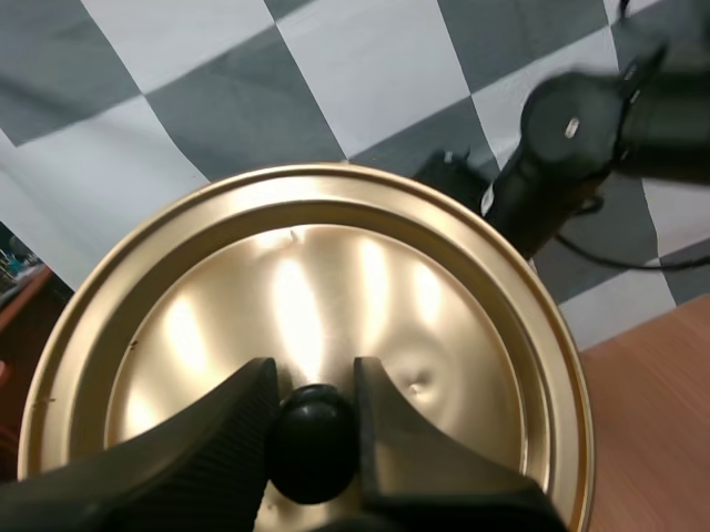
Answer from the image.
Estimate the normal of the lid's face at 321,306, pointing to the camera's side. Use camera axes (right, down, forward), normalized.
(0.01, -0.18, -0.98)
